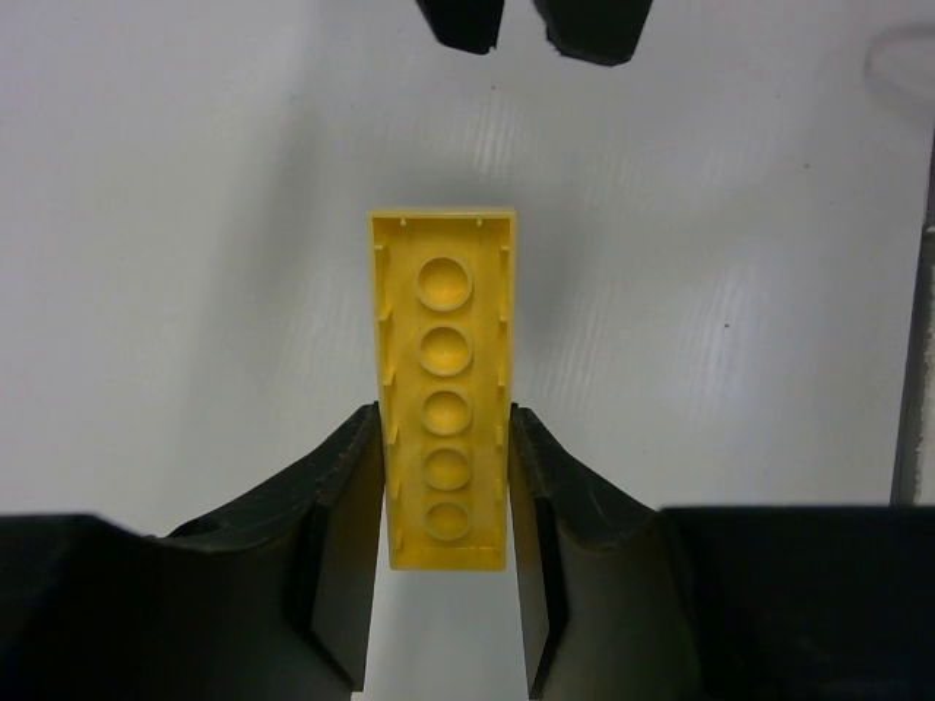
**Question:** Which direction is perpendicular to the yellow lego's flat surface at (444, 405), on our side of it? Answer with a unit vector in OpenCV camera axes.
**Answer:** x=-0.02, y=0.32, z=-0.95

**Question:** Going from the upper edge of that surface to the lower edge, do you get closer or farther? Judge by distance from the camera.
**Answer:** Farther.

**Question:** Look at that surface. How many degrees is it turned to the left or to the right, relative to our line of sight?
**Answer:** Left by 4°.

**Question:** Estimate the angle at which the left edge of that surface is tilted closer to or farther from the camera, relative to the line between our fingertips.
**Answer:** Farther by 1°.

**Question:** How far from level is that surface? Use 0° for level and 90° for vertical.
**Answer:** 25°.

